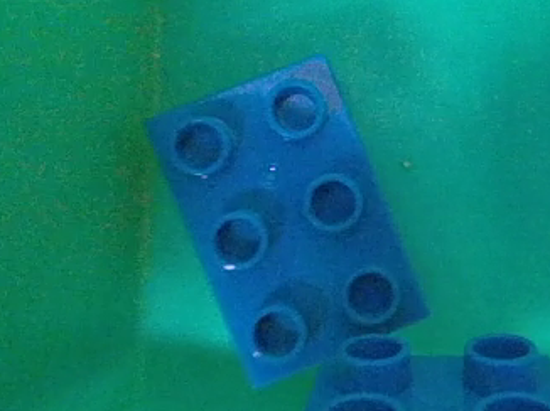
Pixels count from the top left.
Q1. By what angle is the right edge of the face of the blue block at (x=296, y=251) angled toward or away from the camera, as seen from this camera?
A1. Toward by 7°.

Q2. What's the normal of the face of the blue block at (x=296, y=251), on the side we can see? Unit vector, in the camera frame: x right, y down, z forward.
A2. x=-0.16, y=-0.01, z=-0.99

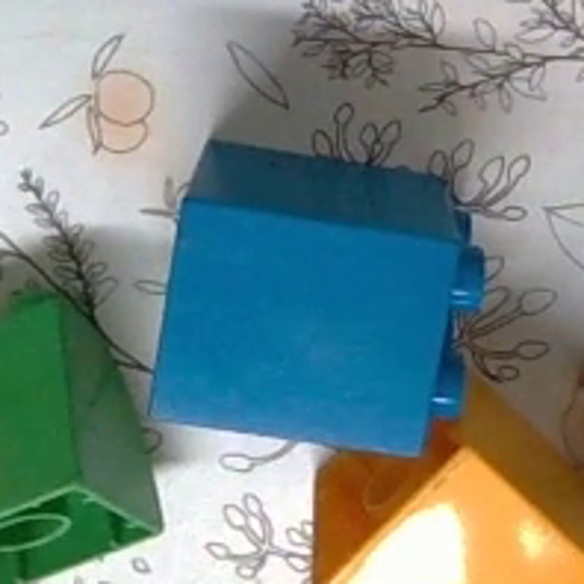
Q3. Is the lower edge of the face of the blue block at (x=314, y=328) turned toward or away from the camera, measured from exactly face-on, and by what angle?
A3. Away by 24°.

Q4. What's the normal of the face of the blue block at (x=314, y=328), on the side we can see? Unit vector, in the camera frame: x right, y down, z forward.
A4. x=-0.04, y=0.37, z=-0.93

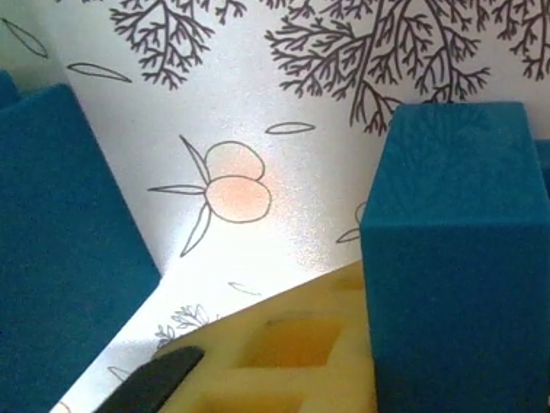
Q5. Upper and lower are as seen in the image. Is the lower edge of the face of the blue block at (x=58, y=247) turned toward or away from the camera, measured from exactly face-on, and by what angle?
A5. Toward by 8°.

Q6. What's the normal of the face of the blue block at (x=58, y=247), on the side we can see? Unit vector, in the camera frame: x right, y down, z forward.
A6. x=0.88, y=-0.14, z=-0.46

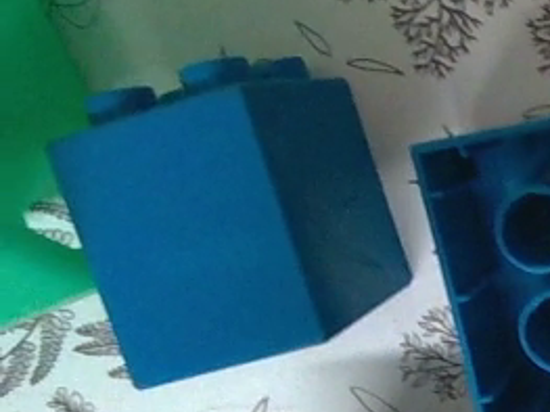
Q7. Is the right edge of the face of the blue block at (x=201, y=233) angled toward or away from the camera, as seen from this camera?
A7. Toward.

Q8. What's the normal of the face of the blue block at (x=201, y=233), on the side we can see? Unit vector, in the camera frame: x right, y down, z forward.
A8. x=-0.50, y=0.17, z=-0.85

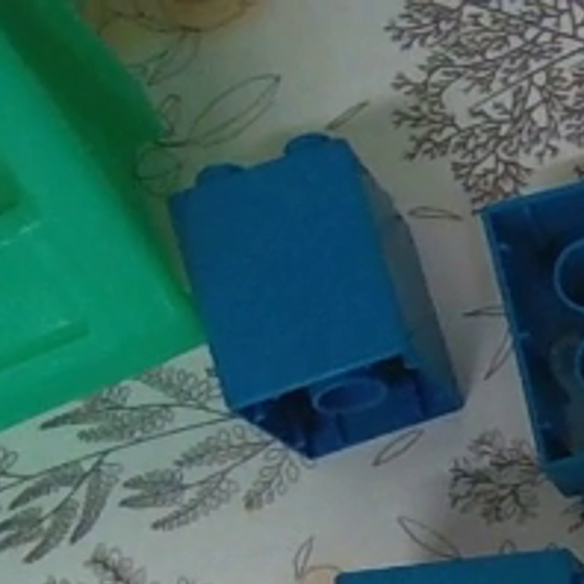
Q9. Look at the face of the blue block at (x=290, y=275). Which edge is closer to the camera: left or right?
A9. Right.

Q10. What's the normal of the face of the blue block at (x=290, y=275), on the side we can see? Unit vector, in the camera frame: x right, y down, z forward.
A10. x=-0.38, y=-0.37, z=-0.85

